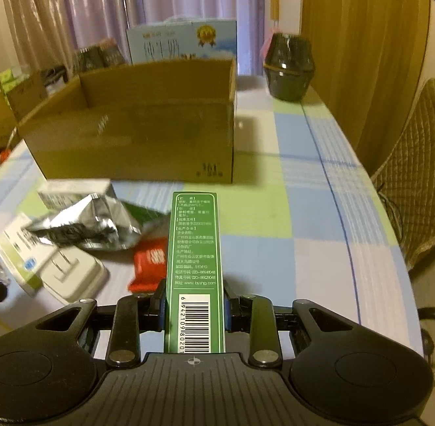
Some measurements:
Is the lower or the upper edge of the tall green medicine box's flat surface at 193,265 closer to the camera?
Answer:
The lower edge.
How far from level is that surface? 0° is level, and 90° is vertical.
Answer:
5 degrees.
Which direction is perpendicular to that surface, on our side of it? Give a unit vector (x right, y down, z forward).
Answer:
x=0.05, y=-0.61, z=-0.79
